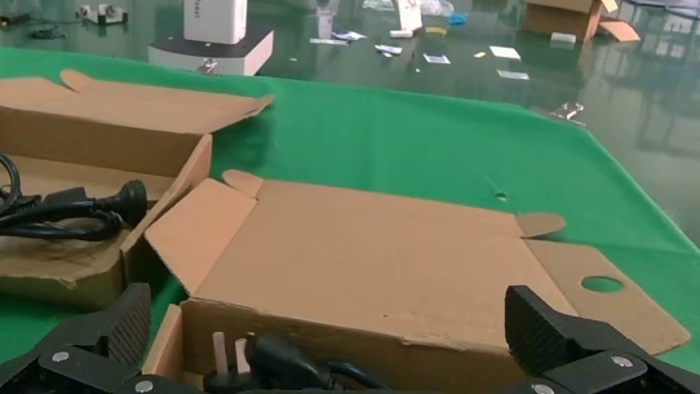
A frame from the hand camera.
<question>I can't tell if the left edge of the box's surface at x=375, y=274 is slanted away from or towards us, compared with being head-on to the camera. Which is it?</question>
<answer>Towards</answer>
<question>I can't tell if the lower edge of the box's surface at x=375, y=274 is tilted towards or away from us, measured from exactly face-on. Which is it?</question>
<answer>Towards</answer>
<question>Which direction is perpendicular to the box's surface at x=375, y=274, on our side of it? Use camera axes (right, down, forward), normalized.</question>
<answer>[0.11, -0.93, -0.35]</answer>
